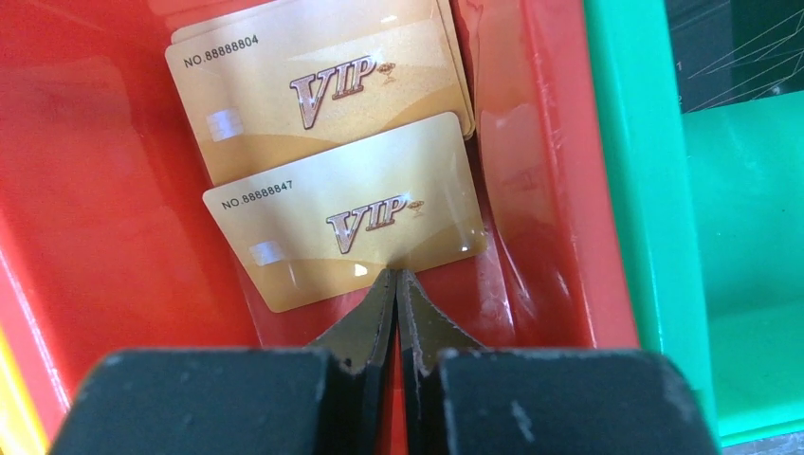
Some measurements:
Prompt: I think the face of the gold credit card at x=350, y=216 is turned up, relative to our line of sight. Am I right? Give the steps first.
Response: Normal (right, down, forward): (0.03, 0.32, -0.95)
Result: No.

